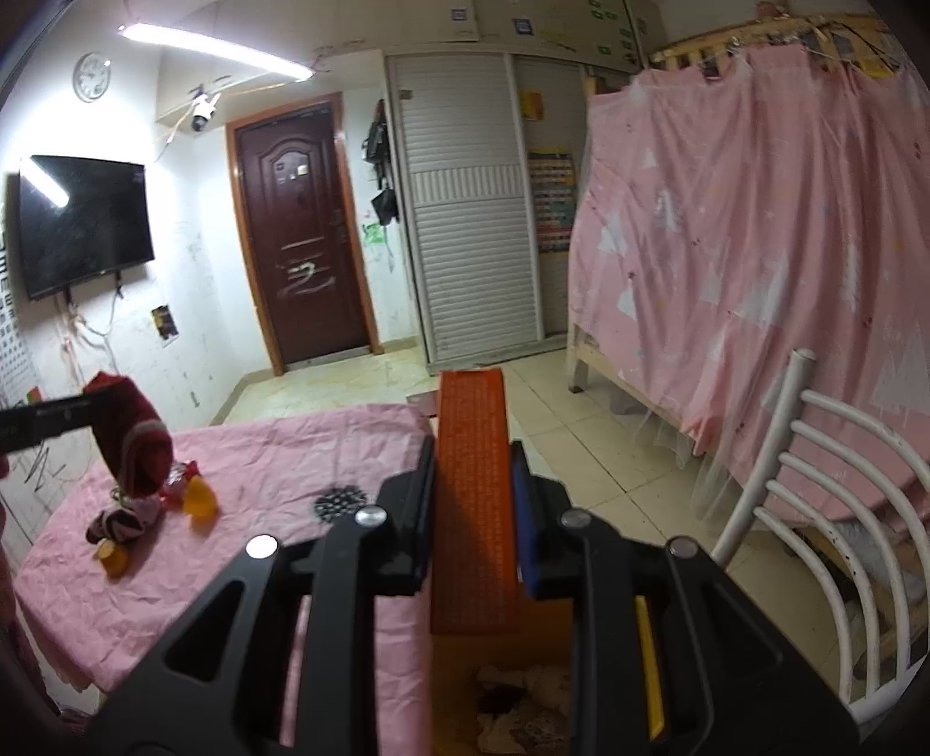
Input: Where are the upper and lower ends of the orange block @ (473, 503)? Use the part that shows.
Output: (474, 368) and (471, 634)
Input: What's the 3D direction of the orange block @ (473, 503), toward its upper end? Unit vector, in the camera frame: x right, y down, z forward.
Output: [0.02, -0.74, 0.67]
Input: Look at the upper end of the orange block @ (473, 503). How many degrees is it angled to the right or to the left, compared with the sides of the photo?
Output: 1 degree right
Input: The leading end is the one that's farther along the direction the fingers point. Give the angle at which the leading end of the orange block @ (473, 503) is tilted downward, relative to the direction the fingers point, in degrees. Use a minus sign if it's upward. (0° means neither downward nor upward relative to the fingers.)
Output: -31
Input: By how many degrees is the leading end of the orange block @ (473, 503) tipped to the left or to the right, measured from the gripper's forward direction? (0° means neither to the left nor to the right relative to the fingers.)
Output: 1 degree right
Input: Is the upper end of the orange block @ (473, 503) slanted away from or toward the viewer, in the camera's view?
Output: away
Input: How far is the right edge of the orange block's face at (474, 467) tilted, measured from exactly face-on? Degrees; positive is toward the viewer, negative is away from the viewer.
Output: 2
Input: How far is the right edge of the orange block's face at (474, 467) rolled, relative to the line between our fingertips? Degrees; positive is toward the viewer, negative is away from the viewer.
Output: 2
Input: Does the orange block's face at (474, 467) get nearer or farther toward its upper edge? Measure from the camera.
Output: farther
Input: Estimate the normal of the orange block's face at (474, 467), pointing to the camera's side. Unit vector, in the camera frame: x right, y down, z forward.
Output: [-0.05, -0.65, -0.76]
